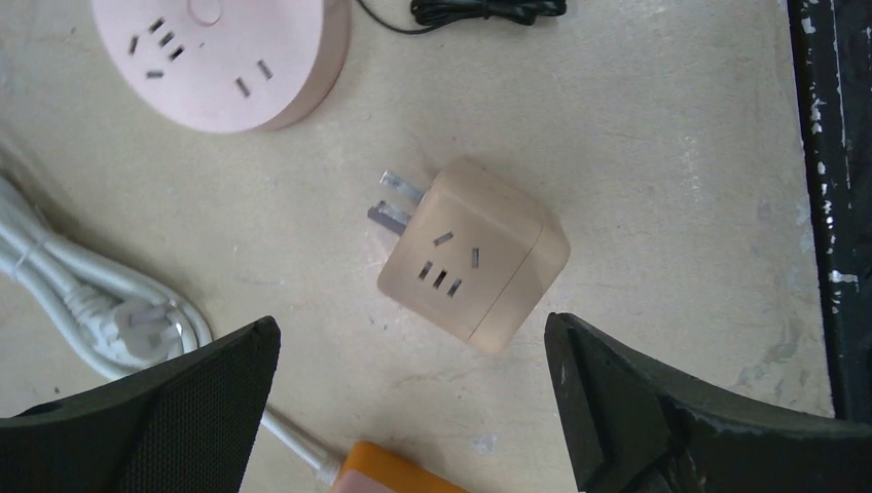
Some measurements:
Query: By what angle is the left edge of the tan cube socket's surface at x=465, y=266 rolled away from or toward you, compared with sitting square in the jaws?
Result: away by 6°
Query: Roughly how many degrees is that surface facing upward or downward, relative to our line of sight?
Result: down by 18°
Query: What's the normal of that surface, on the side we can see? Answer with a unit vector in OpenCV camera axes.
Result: [-0.10, 0.27, -0.96]
